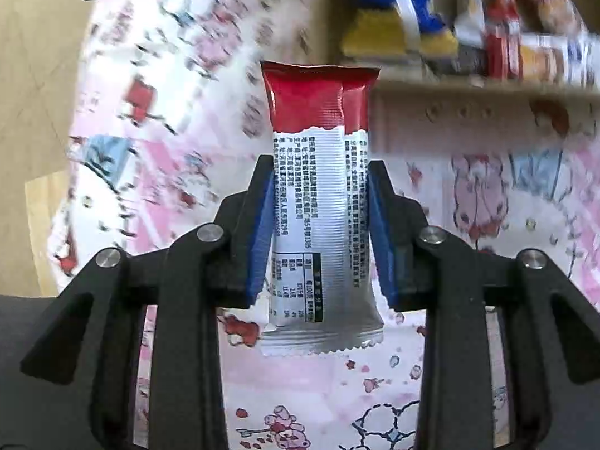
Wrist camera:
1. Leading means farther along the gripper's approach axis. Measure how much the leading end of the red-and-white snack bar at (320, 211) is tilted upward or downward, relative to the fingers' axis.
54 degrees upward
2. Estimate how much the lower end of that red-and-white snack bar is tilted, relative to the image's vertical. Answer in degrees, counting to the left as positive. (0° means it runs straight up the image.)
0
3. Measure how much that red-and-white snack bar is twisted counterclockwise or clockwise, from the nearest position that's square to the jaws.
0 degrees
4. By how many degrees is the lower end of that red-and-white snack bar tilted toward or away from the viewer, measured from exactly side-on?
1 degree away from the viewer
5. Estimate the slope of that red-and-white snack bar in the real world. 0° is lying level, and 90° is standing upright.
3 degrees
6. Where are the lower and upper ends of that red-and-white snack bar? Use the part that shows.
(320, 355) and (321, 64)
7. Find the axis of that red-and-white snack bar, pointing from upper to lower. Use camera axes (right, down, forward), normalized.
x=-0.01, y=1.00, z=0.06
